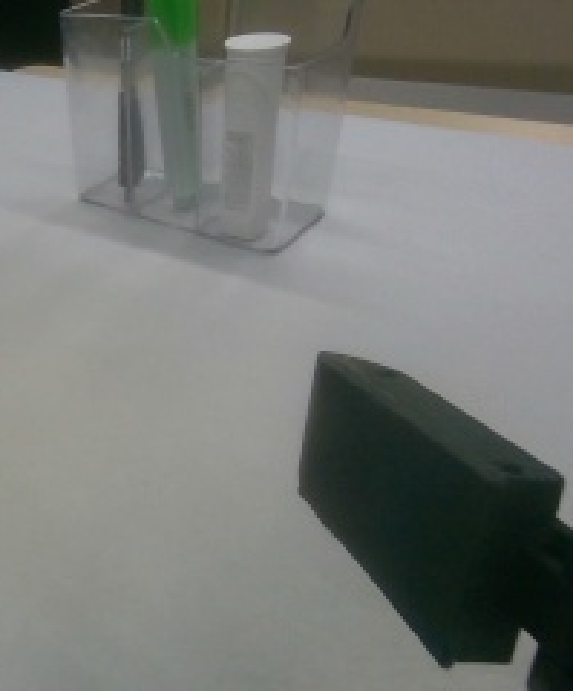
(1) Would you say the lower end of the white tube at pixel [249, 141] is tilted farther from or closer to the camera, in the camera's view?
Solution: Farther from the camera
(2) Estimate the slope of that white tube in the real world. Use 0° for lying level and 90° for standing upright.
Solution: 87 deg
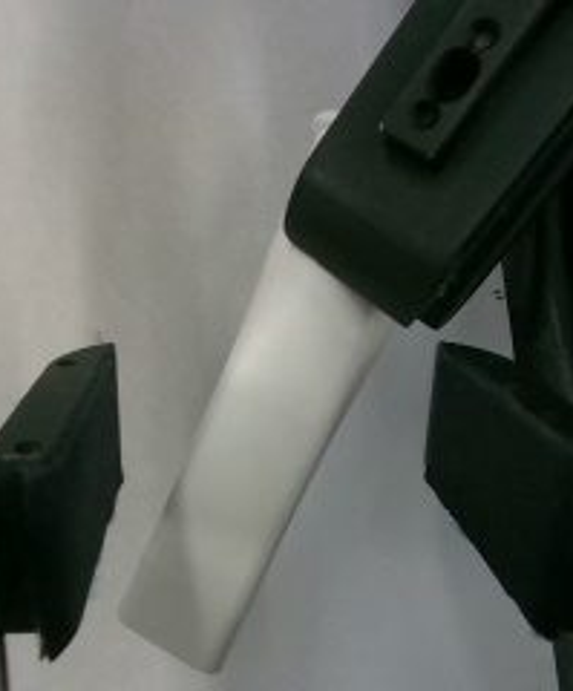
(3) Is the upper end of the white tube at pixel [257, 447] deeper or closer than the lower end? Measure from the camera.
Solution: Closer
